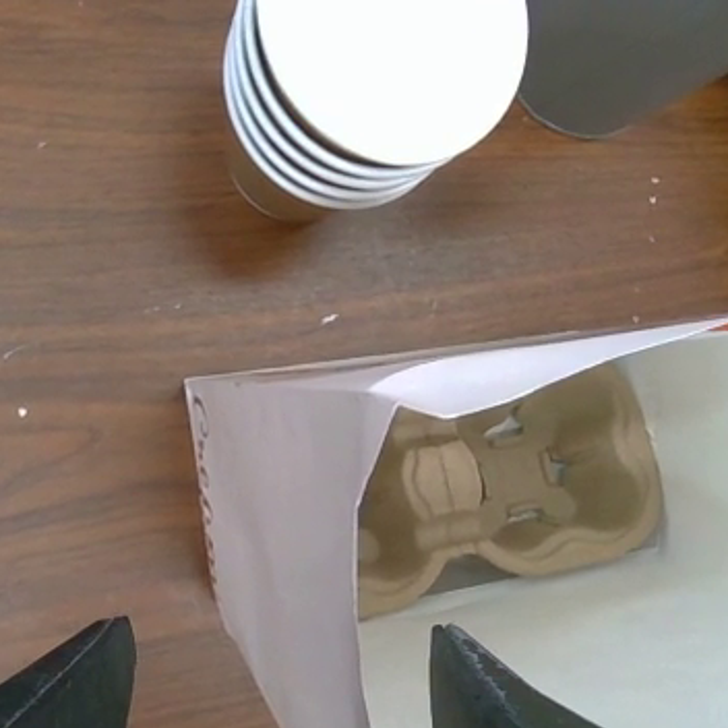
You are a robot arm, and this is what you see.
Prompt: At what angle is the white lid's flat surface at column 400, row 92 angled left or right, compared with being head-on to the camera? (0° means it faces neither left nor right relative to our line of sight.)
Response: right by 21°

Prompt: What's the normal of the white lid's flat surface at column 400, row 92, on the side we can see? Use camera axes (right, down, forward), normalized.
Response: (0.30, -0.02, -0.95)

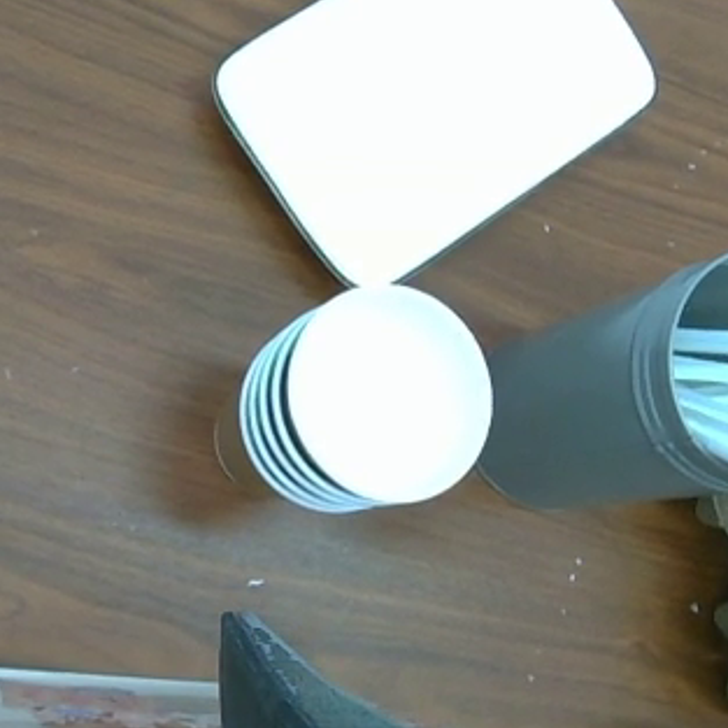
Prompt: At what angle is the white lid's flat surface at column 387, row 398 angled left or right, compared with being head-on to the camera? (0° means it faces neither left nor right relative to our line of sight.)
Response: right by 26°

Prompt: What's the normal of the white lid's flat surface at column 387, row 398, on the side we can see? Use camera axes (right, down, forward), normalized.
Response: (0.41, -0.18, -0.89)

